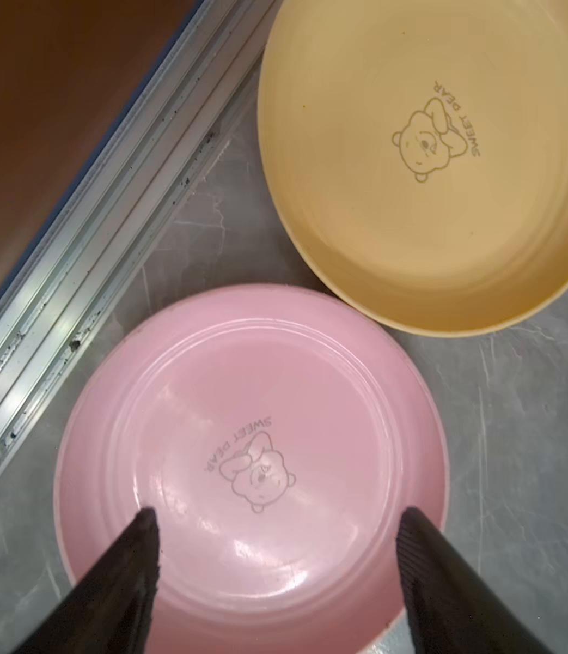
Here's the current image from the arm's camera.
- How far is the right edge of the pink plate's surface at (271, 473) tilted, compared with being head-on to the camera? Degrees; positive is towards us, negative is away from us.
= -5
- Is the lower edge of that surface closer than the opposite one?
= No.
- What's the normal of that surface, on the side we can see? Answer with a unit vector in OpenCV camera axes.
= (0.12, 0.09, -0.99)
